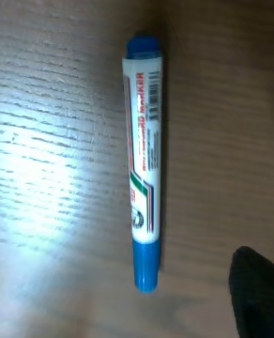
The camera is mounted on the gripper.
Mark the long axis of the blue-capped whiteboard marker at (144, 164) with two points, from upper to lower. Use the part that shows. (140, 35) and (147, 291)
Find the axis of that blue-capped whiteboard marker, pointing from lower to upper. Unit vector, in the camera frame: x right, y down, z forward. x=-0.03, y=-0.88, z=-0.48
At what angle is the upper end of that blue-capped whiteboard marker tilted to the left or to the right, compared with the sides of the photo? 1° to the left
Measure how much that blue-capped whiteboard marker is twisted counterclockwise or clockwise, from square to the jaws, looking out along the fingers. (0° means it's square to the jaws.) 5° counterclockwise
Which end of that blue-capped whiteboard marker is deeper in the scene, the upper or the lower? the lower end
